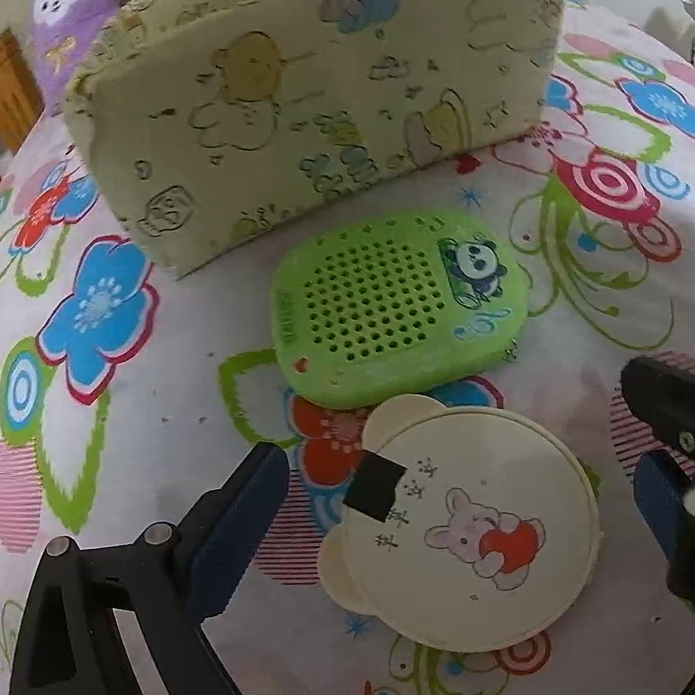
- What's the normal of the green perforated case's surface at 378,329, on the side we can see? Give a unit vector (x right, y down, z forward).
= x=-0.19, y=-0.45, z=-0.87
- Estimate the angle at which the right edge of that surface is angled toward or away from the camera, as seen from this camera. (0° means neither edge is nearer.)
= 8° toward the camera.
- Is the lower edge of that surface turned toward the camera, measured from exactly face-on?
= Yes.
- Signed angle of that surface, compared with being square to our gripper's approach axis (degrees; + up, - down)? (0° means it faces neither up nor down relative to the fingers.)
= 45
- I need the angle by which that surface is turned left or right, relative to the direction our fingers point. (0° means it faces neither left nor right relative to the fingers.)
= 3° right.
